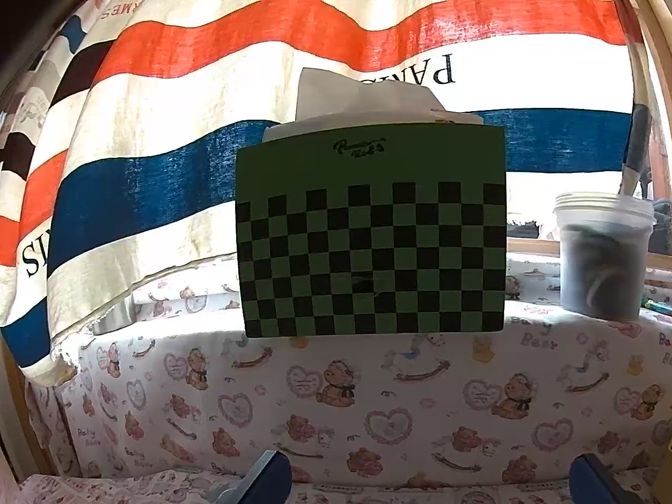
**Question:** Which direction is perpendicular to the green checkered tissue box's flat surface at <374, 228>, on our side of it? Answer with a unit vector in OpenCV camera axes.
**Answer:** [-0.25, 0.04, -0.97]

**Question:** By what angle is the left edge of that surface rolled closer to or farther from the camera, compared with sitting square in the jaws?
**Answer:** 1° closer

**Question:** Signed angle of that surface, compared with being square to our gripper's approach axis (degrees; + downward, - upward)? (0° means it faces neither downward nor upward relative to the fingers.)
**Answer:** 5

